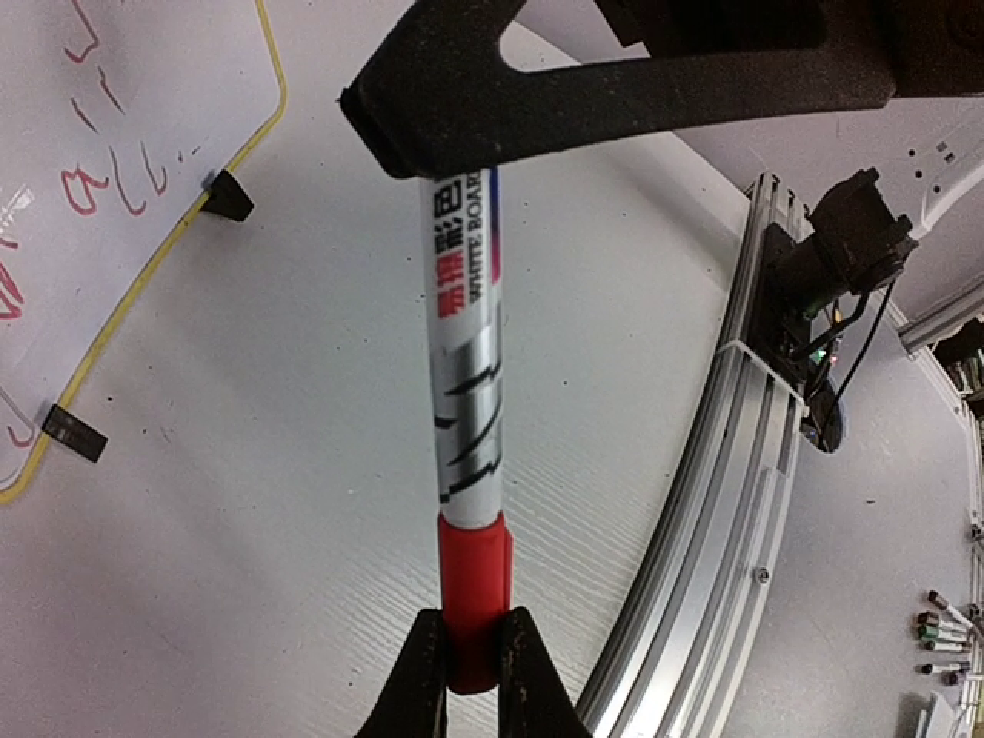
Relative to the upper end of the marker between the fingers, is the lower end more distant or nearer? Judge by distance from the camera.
More distant
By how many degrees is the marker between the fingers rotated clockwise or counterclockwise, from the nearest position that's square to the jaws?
1 deg counterclockwise
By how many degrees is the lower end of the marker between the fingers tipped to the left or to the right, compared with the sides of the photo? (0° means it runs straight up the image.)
2 deg to the right
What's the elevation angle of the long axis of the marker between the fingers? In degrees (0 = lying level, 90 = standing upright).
43 deg
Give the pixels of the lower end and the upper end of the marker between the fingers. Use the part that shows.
[476, 692] and [460, 170]
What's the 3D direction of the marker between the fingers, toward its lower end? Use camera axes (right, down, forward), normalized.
[0.01, 0.94, 0.35]
